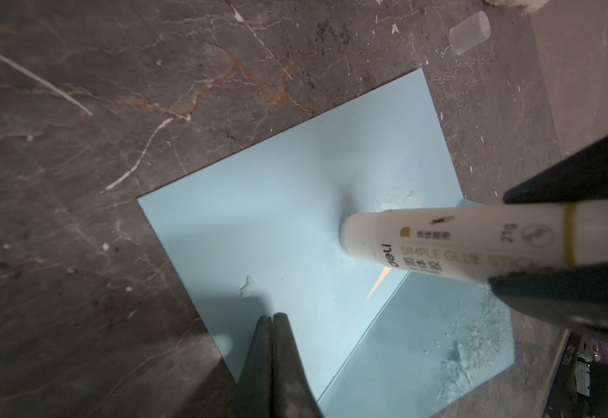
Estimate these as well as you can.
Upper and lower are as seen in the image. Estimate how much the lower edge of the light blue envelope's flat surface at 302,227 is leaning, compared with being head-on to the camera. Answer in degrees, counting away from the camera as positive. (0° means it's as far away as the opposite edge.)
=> -2
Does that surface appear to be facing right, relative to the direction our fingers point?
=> yes
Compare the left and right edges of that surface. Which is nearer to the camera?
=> the left edge
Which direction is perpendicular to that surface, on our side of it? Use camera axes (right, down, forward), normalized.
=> x=0.60, y=-0.09, z=-0.79
